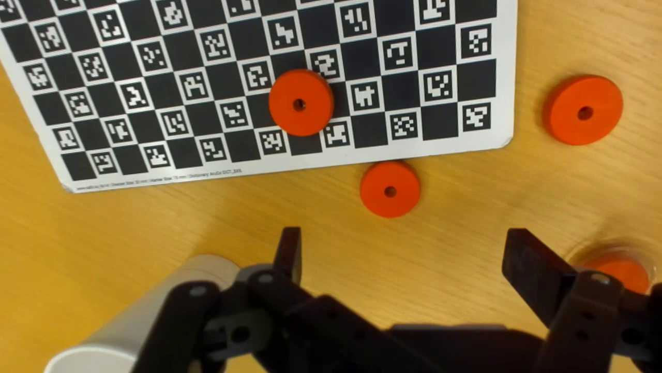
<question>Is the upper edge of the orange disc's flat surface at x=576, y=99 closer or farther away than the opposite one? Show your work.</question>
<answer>Normal (right, down, forward): [-0.13, 0.35, -0.93]
Result: closer</answer>
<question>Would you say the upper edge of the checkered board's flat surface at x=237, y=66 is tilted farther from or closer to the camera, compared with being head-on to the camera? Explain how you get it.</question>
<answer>Normal (right, down, forward): [-0.14, 0.42, -0.90]
Result: closer</answer>
